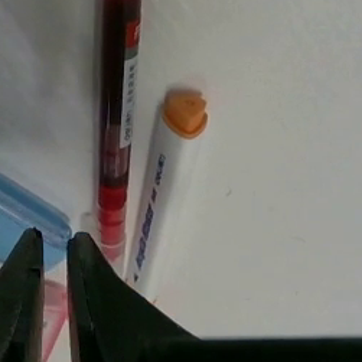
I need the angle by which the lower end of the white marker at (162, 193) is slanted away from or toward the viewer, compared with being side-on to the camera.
52° away
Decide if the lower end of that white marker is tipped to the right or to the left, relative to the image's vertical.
left
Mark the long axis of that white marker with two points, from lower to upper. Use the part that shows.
(136, 296) and (187, 91)
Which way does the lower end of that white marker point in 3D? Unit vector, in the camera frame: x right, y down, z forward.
(-0.18, 0.64, 0.75)
